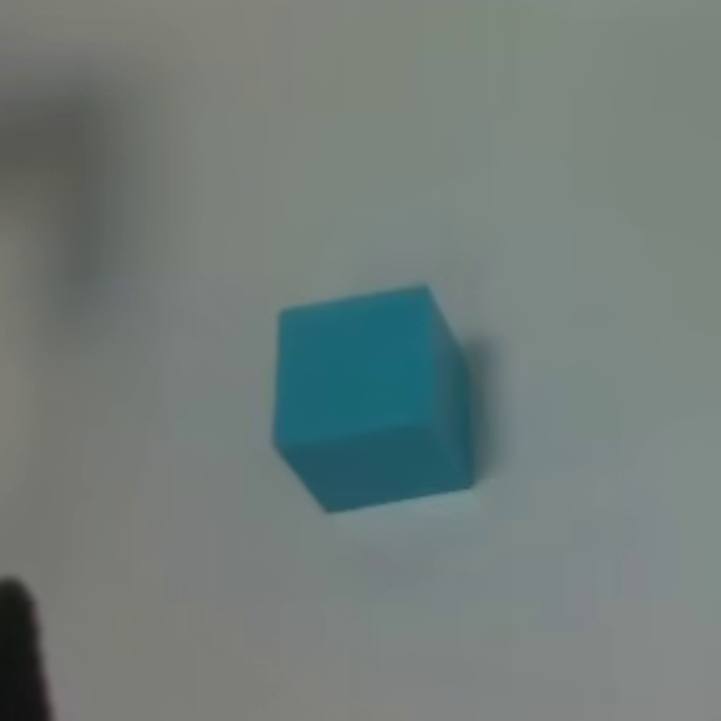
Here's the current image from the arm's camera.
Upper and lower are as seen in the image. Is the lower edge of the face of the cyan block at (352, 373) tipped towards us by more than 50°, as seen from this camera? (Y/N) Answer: N
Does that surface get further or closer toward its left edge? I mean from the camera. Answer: Further
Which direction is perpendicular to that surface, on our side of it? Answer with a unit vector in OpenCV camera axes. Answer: [-0.26, -0.53, -0.81]
